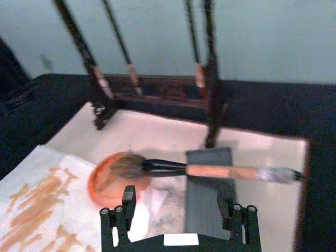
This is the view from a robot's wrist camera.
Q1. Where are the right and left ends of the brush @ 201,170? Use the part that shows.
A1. 302,176 and 114,164

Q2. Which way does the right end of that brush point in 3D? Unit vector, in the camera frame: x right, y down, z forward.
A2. (0.79, -0.07, -0.61)

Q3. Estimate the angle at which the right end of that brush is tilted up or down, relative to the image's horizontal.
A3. down by 4°

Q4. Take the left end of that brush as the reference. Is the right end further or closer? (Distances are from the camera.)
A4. closer

